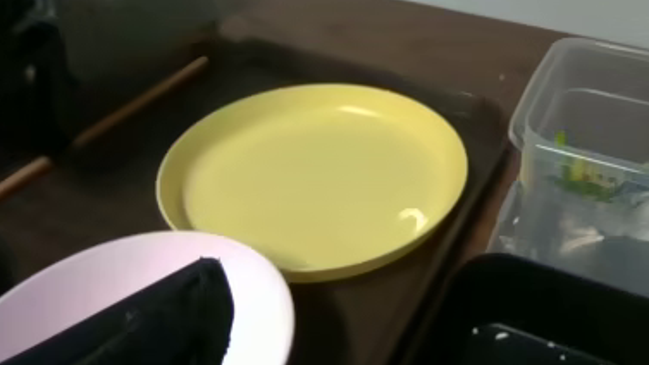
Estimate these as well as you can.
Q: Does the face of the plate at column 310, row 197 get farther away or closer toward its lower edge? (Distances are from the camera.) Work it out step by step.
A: Normal (right, down, forward): x=-0.08, y=-0.76, z=-0.64
Result: Closer.
